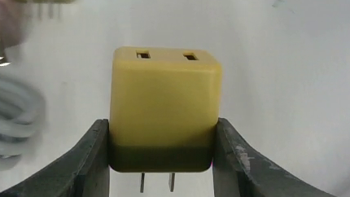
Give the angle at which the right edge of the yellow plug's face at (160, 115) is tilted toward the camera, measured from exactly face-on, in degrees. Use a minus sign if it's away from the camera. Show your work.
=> Normal (right, down, forward): x=0.06, y=0.29, z=-0.95
Result: -1
